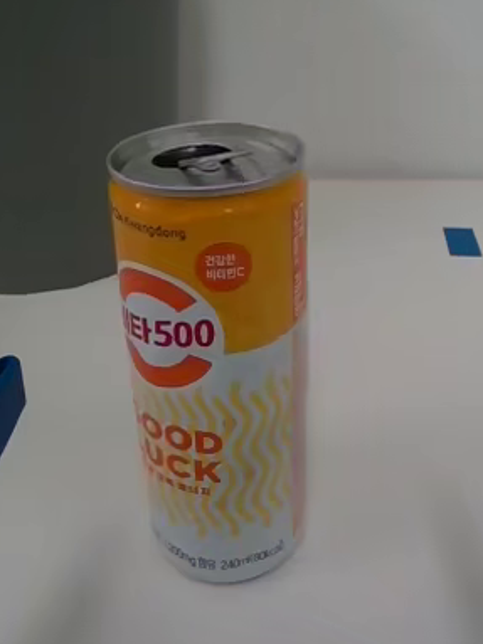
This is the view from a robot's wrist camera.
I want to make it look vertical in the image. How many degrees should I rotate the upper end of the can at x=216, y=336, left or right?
turn it right by 3°
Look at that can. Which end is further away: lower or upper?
lower
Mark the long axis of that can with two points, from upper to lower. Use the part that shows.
x=205, y=121 and x=230, y=581
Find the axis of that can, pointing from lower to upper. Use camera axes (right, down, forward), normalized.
(-0.03, -0.84, -0.55)
